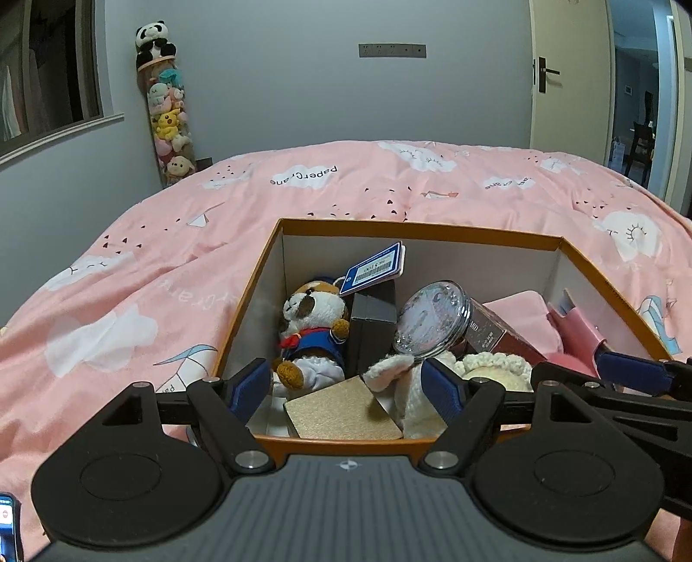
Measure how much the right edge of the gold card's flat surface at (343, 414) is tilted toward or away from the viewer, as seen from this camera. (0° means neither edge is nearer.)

1° away

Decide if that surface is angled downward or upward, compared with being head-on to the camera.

up

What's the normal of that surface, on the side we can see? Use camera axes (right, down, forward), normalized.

[0.02, -0.84, -0.55]

